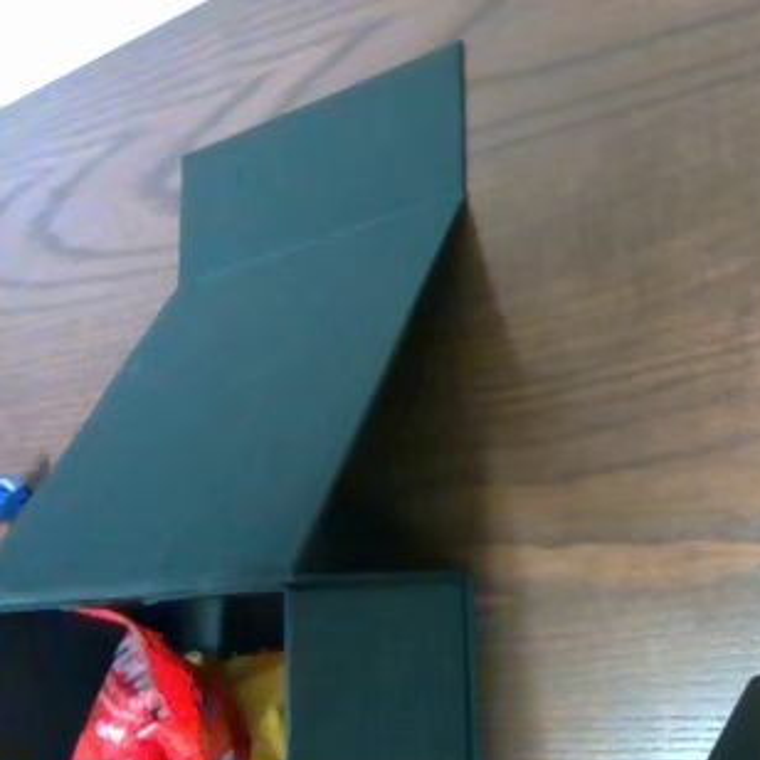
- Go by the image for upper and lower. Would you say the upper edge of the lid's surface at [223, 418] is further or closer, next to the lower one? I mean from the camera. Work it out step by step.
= Normal (right, down, forward): (-0.67, -0.57, -0.48)
Result: Further.
